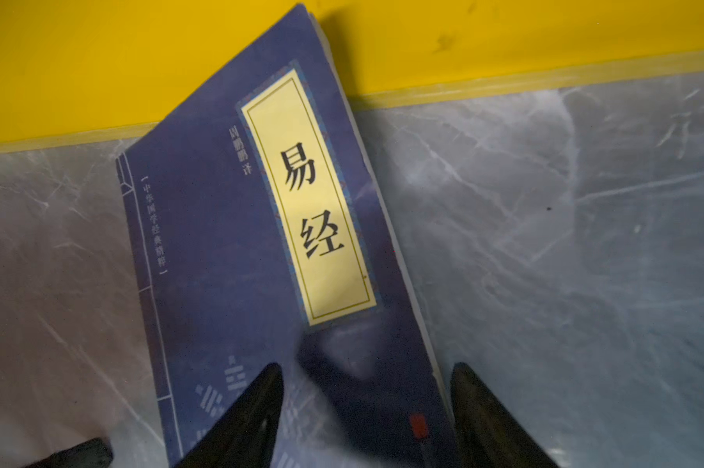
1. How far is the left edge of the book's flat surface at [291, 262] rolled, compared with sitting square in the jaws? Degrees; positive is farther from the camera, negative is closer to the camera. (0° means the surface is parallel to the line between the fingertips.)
19
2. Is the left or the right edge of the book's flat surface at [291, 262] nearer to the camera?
The right edge.
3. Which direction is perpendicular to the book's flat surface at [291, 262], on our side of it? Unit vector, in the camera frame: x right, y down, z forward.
[-0.36, 0.03, -0.93]
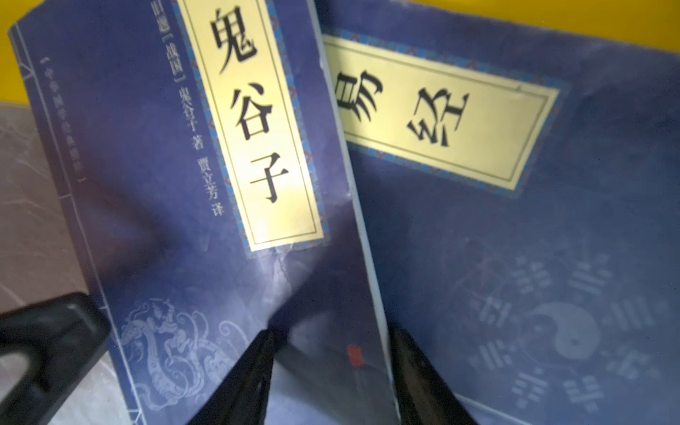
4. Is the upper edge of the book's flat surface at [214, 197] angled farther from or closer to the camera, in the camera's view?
Closer to the camera.
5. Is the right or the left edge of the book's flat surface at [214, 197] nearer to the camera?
The right edge.
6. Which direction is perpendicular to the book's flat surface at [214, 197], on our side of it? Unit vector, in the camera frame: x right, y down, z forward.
[-0.19, 0.21, -0.96]
